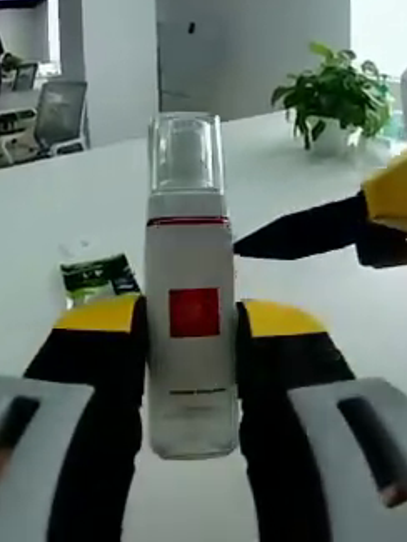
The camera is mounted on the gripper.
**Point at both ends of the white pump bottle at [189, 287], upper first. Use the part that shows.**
[182, 113] and [194, 457]

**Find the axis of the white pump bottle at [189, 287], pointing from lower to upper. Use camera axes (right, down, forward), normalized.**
(-0.05, -1.00, 0.05)

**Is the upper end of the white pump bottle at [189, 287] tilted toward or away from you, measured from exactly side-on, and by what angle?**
0°

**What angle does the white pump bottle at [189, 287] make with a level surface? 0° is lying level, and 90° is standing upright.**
50°

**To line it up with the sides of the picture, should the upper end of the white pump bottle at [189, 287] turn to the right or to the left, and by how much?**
Turn it 2° right

